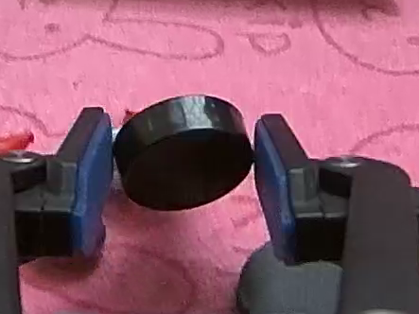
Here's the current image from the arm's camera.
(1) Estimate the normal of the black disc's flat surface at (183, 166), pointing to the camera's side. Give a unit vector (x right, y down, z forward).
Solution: x=0.13, y=0.76, z=-0.64
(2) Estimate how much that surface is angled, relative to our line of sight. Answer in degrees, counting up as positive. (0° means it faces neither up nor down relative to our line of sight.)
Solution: -50
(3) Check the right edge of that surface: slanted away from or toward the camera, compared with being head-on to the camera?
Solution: away
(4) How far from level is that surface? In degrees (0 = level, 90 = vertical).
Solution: 88°
